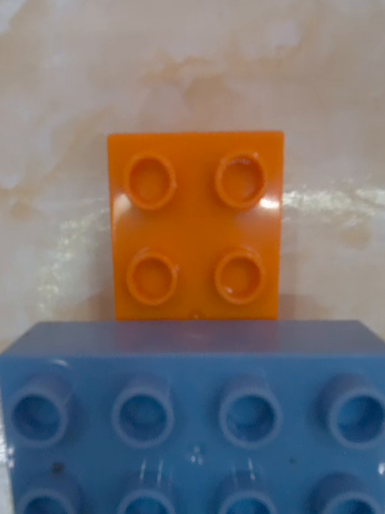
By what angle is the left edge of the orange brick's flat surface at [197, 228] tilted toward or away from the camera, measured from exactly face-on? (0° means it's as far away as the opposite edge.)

2° toward

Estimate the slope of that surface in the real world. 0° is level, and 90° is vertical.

1°

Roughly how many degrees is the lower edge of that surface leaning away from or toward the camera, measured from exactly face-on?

3° away

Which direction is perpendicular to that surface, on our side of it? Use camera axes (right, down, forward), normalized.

(0.02, 0.10, -0.99)

